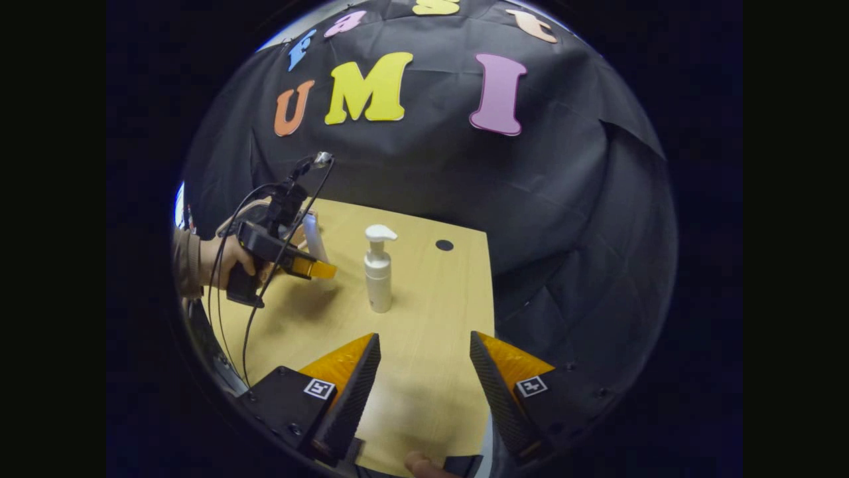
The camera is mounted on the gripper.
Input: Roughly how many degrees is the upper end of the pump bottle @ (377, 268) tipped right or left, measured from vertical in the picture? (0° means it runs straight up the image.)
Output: left by 2 degrees
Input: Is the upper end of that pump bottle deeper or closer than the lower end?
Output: closer
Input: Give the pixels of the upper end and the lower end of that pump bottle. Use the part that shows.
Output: (377, 224) and (380, 313)
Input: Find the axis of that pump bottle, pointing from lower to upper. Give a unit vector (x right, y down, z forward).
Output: x=0.11, y=-0.86, z=-0.49
